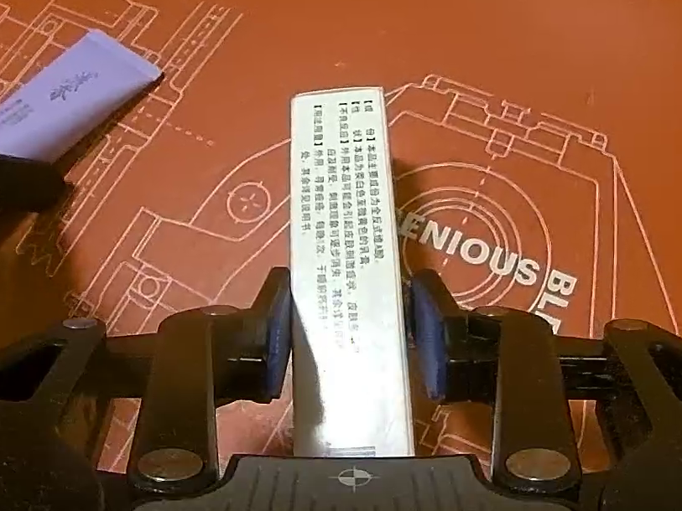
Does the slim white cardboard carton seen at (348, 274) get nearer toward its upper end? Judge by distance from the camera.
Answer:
no
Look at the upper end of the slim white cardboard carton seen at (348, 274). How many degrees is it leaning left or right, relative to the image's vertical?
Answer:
3 degrees left
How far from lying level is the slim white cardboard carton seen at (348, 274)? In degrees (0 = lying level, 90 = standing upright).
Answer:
2 degrees
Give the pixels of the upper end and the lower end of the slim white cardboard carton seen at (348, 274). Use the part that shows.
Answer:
(340, 88) and (357, 458)
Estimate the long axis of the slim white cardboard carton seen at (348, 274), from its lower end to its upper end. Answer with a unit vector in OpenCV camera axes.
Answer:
(-0.04, -0.92, 0.39)
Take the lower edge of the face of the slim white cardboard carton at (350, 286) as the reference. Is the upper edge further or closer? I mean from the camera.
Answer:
further
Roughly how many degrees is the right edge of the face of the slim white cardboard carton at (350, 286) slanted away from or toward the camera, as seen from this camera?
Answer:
5 degrees toward
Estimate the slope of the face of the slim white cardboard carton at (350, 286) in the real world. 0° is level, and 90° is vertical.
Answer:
2 degrees
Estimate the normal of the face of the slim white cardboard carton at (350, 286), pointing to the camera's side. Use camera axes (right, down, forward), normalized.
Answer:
(-0.09, -0.38, -0.92)
